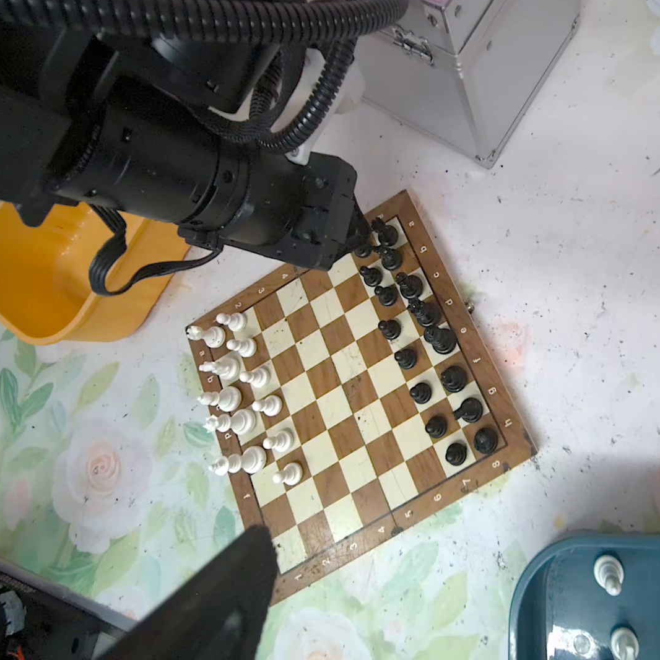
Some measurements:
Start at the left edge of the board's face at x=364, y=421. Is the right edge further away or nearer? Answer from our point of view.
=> Nearer.
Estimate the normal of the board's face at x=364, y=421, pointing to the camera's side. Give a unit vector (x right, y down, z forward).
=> [-0.49, -0.17, -0.85]
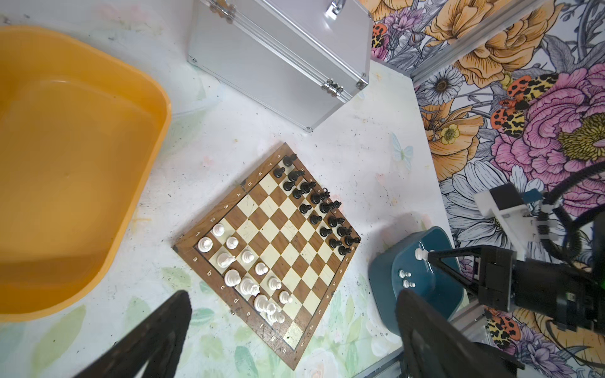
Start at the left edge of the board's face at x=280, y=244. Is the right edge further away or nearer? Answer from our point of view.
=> Further away.
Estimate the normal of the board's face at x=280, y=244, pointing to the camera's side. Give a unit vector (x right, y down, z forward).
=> [0.54, -0.23, -0.81]
